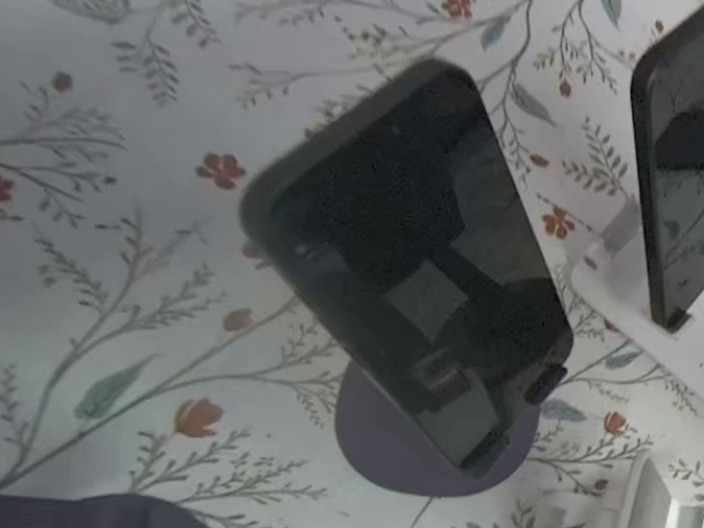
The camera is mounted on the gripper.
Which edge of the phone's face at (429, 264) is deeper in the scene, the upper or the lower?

the lower edge

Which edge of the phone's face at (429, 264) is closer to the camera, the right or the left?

the left edge

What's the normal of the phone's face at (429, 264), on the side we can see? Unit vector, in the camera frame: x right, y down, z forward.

[0.62, 0.39, -0.68]

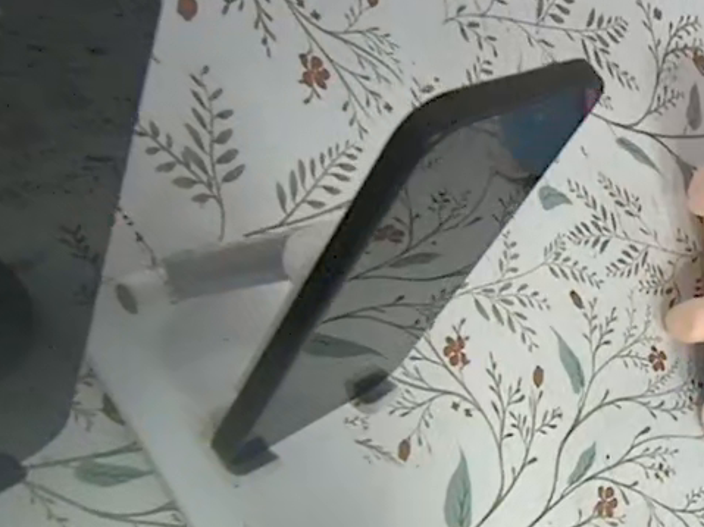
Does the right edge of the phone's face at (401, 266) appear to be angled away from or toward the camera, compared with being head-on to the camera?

away from the camera

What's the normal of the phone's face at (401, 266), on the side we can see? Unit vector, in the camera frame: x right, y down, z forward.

[0.61, 0.74, -0.28]

